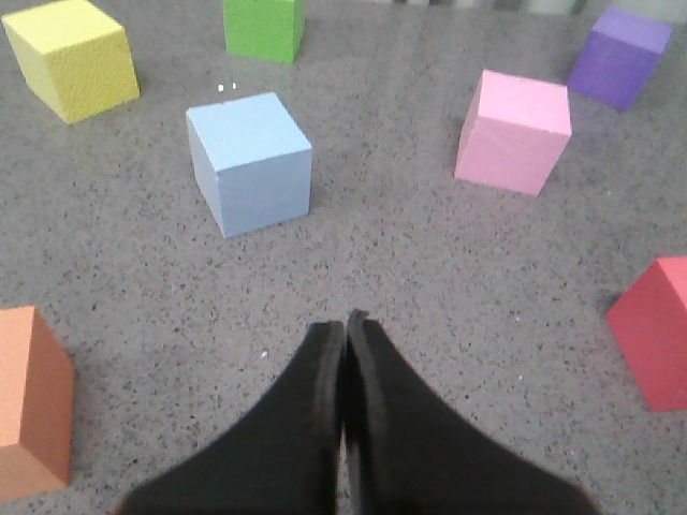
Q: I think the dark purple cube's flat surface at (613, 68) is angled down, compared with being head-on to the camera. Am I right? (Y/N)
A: Y
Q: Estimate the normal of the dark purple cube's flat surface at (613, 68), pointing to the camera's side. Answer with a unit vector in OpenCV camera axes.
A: x=-0.53, y=0.64, z=-0.55
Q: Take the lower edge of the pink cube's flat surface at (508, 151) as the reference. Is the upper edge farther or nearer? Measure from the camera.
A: nearer
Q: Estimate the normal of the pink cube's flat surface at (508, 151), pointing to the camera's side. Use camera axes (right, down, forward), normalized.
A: x=-0.24, y=0.75, z=-0.61
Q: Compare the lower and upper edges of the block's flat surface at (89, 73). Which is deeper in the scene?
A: lower
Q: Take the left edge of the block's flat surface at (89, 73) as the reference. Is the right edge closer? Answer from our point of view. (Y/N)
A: N
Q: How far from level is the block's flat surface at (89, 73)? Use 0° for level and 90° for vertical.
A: 90 degrees
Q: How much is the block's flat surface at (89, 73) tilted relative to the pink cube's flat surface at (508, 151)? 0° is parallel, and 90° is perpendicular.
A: 58 degrees
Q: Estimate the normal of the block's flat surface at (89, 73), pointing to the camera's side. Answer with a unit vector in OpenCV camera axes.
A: x=0.69, y=0.61, z=-0.38
